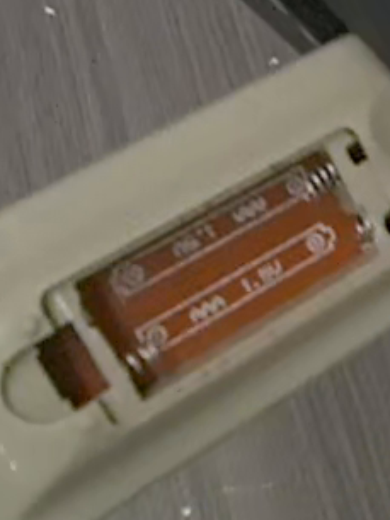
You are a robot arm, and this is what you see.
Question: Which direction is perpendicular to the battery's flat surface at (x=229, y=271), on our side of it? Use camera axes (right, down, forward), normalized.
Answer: x=0.06, y=-0.12, z=-0.99

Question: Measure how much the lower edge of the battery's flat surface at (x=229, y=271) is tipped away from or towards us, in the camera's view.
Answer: 6° towards

